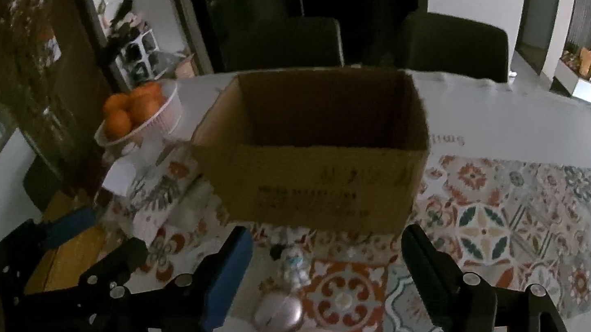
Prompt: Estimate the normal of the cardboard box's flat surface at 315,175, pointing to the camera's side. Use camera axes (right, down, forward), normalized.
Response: [-0.21, 0.76, -0.62]

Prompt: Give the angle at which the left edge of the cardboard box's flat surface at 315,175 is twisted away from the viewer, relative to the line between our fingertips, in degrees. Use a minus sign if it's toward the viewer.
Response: 8

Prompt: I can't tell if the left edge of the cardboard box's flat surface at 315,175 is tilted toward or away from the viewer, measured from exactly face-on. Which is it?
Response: away from the viewer

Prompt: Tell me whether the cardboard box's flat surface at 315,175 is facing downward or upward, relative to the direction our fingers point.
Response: downward

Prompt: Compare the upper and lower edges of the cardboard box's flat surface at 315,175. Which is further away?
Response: the lower edge

